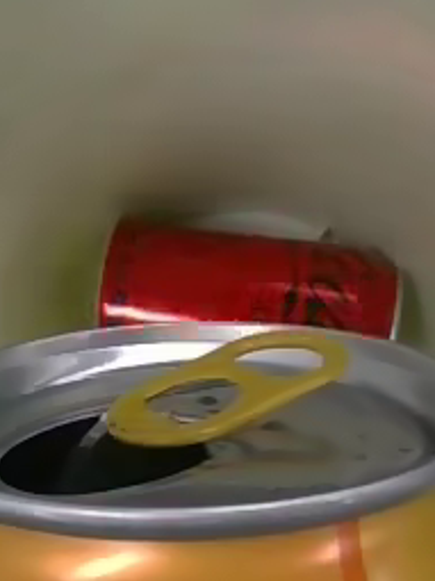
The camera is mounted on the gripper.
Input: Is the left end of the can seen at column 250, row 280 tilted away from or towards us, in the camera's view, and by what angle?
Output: Away from us by 5°
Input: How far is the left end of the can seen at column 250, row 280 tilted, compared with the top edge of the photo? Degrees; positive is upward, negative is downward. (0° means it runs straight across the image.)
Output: 6
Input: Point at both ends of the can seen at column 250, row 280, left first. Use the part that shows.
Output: column 99, row 263 and column 402, row 298
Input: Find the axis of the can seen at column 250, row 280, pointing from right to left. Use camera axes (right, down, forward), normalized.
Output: x=-0.99, y=-0.11, z=0.11
